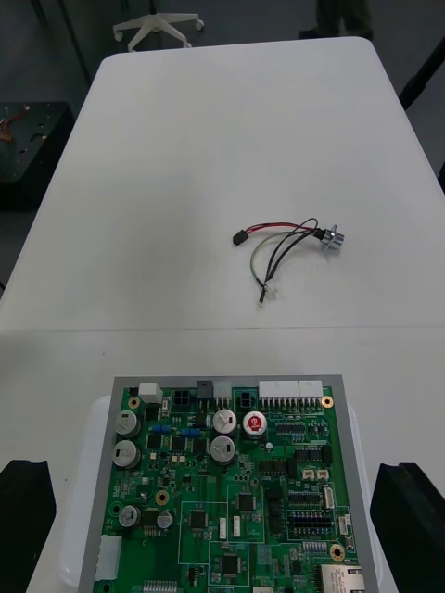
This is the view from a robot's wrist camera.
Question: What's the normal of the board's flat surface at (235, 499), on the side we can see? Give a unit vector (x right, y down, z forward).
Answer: (-0.08, -0.53, -0.85)

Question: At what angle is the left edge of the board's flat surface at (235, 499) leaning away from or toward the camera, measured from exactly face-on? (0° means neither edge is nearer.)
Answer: Away from the camera by 3 degrees.

